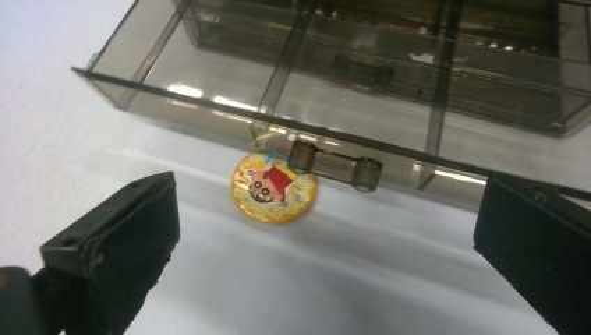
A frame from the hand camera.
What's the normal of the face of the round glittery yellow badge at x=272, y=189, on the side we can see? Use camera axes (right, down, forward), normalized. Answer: [0.01, -0.44, -0.90]
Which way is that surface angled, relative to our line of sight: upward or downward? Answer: upward
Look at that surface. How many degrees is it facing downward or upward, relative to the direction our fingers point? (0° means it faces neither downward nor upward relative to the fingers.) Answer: 44 degrees upward
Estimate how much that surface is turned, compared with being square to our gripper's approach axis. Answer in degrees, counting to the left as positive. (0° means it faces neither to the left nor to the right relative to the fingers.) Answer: 0
